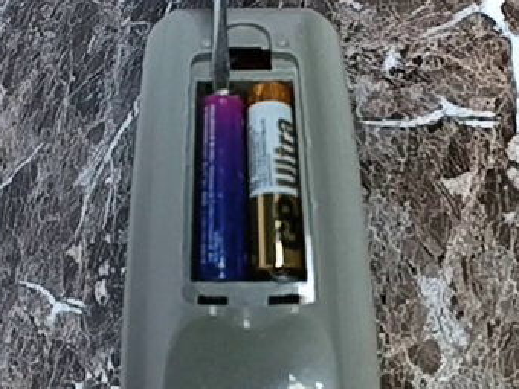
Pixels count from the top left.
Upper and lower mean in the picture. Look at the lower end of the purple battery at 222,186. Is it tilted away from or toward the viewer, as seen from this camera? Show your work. Ends: lower 223,280; upper 222,93
Axis, upper to lower (right, down, forward): [0.03, 0.91, -0.41]
Result: Toward the viewer.
